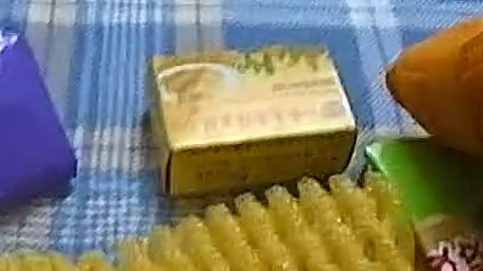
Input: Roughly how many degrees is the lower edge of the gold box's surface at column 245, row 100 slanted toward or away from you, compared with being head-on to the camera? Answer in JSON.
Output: {"direction": "toward", "degrees": 40}
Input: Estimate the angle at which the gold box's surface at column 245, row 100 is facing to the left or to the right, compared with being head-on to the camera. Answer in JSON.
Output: {"direction": "right", "degrees": 7}
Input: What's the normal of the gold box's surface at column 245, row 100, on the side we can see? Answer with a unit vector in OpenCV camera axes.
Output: (0.09, -0.61, -0.79)
